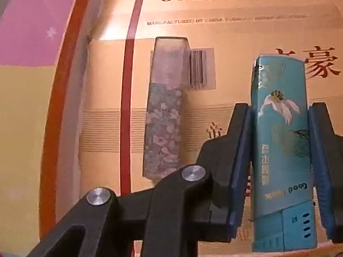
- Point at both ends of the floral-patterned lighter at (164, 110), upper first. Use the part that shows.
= (173, 36) and (160, 183)
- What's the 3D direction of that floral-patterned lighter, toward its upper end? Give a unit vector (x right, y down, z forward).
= [0.09, -0.96, 0.25]
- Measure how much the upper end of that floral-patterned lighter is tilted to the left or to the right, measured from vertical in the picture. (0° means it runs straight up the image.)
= 5° to the right
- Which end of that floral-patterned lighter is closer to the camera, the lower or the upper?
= The lower end
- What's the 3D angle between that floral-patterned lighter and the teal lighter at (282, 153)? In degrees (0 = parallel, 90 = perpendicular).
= 1°
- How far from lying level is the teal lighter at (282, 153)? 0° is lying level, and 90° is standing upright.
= 5°
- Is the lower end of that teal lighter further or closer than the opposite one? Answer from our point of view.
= Closer
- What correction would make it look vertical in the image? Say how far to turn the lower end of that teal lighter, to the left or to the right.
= Turn it 3° to the left
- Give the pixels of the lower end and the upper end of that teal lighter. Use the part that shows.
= (287, 251) and (278, 54)
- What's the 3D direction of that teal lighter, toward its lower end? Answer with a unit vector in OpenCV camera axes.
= [-0.10, 0.96, -0.27]
